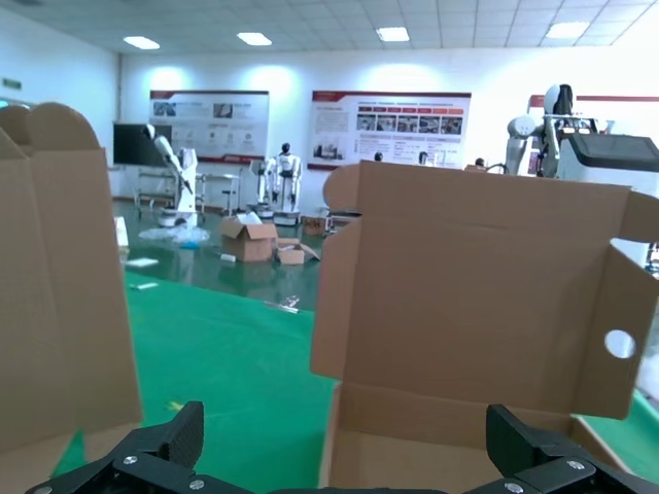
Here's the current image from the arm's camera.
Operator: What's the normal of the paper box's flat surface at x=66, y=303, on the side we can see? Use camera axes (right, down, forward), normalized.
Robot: (0.47, 0.12, -0.88)
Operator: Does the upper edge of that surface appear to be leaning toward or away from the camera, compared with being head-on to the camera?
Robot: toward the camera
